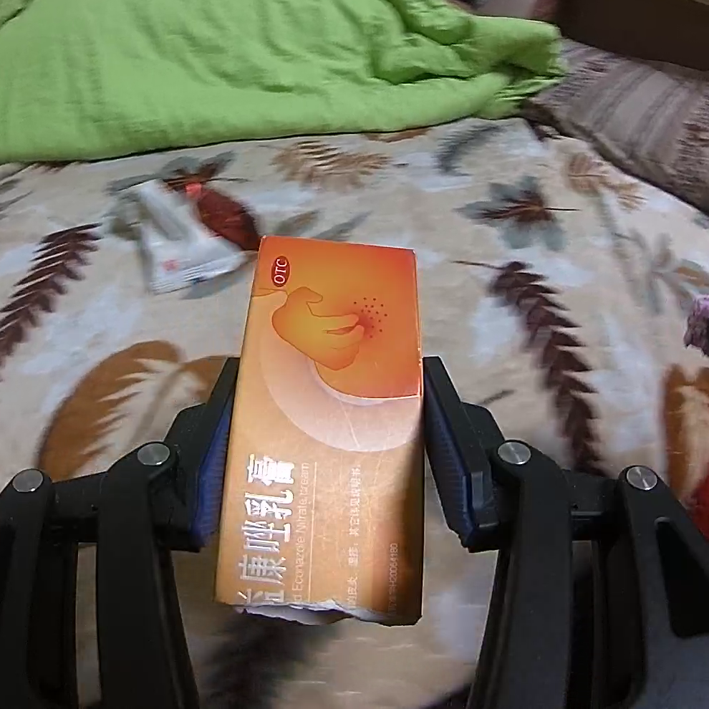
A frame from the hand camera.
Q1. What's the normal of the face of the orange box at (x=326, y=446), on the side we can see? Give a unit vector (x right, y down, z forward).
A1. (0.20, -0.40, -0.89)

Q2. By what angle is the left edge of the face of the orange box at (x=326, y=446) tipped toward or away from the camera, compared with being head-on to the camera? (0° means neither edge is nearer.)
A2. Toward the camera by 8 degrees

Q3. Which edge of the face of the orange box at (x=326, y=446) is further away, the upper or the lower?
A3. The upper edge

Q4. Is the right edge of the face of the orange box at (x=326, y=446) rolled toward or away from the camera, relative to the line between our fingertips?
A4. Away from the camera

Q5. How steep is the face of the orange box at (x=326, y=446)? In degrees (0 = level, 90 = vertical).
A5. 19 degrees

